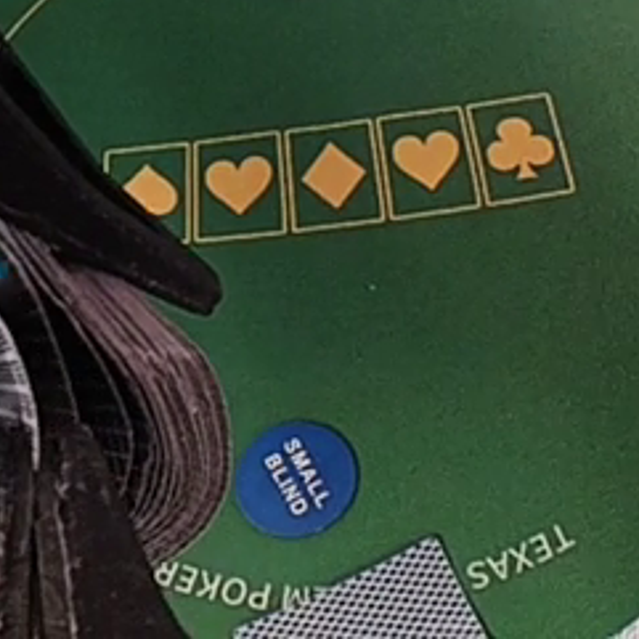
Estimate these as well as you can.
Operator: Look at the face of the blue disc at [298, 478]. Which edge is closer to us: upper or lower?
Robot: the lower edge
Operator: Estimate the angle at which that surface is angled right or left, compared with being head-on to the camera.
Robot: 3° left
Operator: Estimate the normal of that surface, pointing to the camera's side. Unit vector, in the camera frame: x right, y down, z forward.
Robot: (-0.03, -0.36, -0.93)
